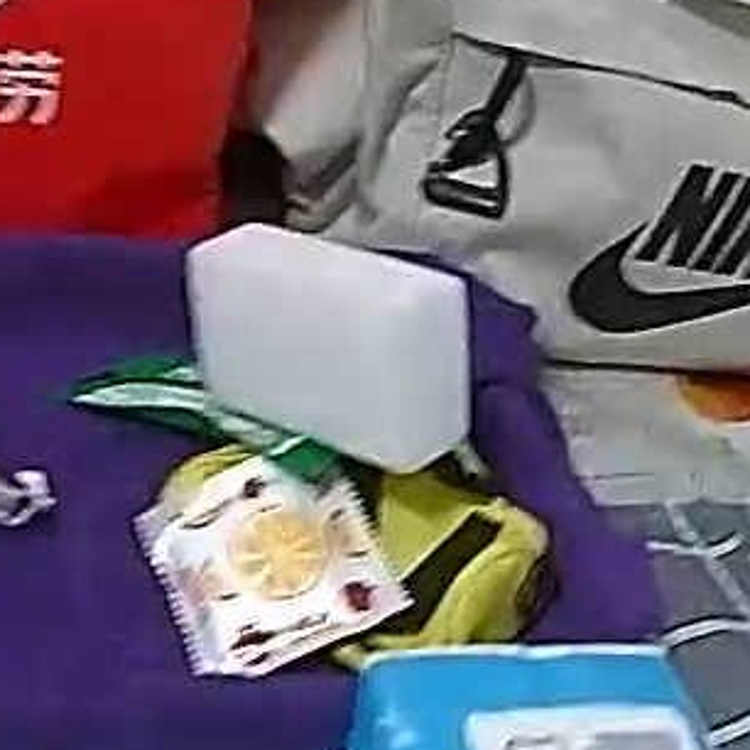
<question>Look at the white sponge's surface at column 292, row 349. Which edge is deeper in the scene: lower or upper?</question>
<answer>the lower edge</answer>
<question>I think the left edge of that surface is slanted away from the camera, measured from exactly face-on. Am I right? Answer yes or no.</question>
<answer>yes</answer>
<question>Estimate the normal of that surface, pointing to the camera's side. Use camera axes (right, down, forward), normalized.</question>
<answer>[-0.57, 0.22, -0.79]</answer>
